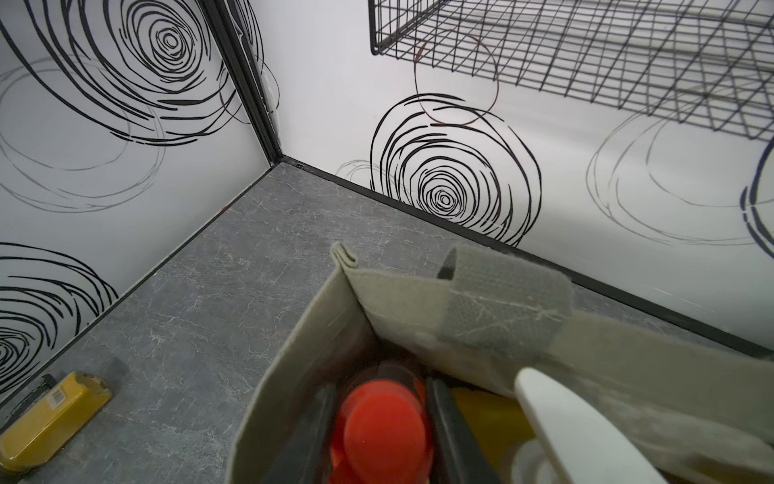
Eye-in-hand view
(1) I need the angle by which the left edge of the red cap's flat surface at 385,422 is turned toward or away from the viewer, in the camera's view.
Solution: 3° toward
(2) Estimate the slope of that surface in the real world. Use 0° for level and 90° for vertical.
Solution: 19°
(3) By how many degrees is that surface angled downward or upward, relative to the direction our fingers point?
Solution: 45° up
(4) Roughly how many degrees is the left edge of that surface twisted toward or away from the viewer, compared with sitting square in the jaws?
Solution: 1° toward
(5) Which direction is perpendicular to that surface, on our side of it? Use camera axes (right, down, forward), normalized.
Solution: (0.05, -0.31, -0.95)
